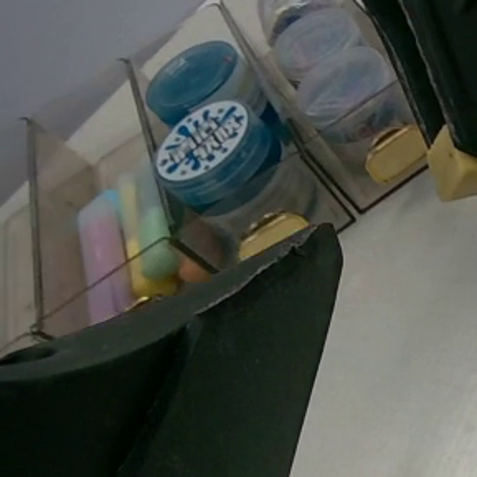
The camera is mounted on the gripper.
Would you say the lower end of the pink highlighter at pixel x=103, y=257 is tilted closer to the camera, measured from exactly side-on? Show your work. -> Ends: lower x=112, y=320; upper x=94, y=194
Axis, upper to lower (right, down, forward): (0.22, 0.62, -0.75)
Result: yes
